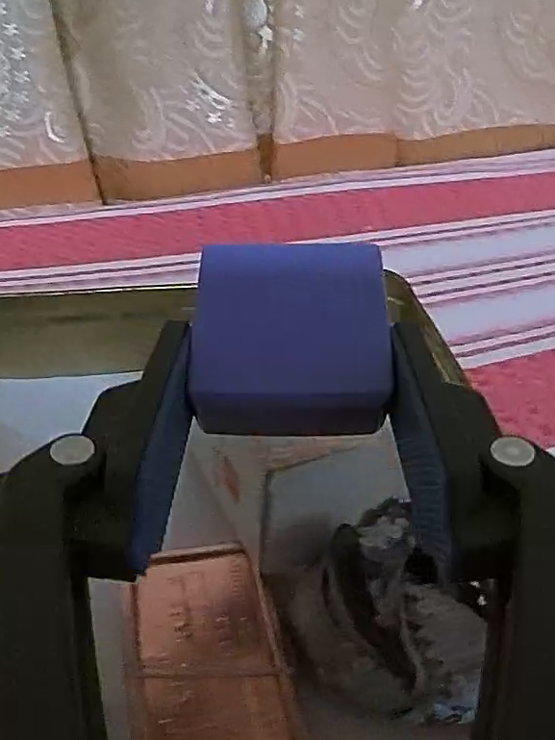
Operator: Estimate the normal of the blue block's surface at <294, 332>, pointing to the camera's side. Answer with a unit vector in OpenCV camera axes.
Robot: x=0.01, y=-0.35, z=-0.94
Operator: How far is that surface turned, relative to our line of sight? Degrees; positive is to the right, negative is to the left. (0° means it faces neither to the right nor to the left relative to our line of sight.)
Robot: 2
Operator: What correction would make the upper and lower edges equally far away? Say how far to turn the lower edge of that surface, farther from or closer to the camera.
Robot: Turn it 24° farther from the camera.
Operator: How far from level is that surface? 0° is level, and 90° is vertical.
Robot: 25°.
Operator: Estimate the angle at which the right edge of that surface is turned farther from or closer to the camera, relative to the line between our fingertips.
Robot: 1° farther from the camera.
